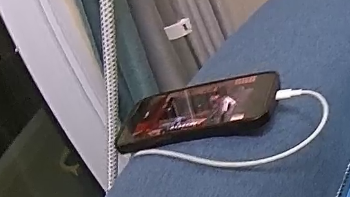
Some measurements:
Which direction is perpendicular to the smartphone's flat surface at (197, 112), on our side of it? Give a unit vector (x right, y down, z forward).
[-0.39, -0.79, -0.47]

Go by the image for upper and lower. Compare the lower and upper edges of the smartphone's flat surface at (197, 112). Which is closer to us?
The lower edge.

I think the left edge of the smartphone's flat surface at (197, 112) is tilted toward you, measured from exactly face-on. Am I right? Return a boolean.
False

